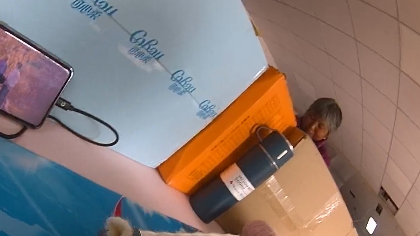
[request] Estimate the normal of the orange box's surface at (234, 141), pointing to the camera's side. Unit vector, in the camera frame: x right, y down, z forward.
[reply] x=0.56, y=0.58, z=-0.59
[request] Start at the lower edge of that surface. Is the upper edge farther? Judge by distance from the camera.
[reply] nope
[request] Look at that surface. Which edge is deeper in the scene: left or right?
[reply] the right edge
